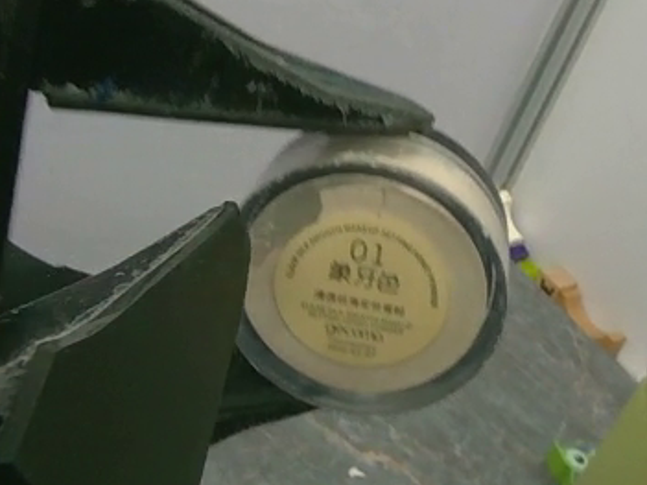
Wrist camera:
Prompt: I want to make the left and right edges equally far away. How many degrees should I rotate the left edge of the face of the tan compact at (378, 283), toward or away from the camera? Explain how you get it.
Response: Normal (right, down, forward): [-0.20, 0.40, -0.90]
Result: turn it toward the camera by 9 deg

